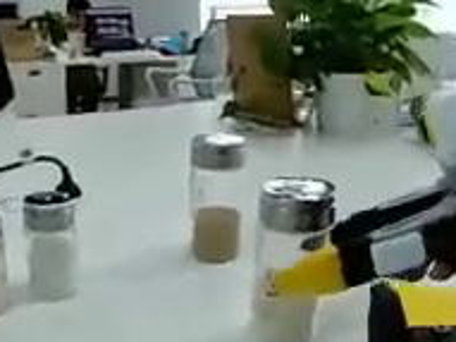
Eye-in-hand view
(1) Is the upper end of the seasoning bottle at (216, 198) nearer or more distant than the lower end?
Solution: nearer
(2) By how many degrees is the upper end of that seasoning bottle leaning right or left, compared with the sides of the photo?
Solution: 1° right
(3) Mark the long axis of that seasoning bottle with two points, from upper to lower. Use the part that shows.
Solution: (216, 134) and (215, 261)
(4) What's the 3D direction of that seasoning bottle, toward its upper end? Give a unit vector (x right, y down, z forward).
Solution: (0.00, -0.96, -0.29)
